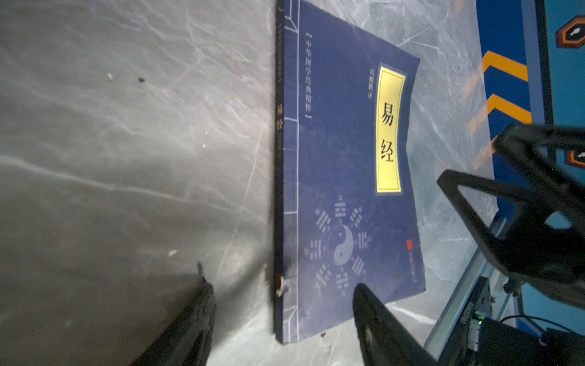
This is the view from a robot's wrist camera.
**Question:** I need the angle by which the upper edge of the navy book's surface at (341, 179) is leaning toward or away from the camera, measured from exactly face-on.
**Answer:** 2 degrees away

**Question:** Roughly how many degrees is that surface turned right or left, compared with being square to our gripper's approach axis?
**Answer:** 34 degrees right

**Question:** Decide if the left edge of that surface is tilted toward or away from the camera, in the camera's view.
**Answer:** toward

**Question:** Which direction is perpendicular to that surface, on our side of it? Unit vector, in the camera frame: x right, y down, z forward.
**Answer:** (0.55, -0.01, -0.84)

